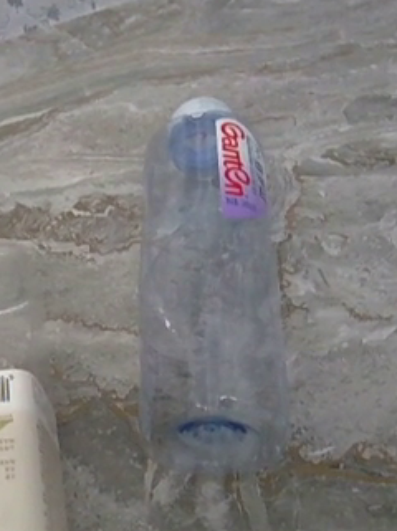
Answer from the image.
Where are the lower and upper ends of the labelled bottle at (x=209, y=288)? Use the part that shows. (x=218, y=472) and (x=200, y=97)
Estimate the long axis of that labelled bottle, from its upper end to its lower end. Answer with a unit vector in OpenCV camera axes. [0.04, 0.80, -0.60]
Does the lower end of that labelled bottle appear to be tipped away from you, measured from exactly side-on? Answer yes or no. No.
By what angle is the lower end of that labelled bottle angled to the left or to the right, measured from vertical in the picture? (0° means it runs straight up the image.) Right by 3°.
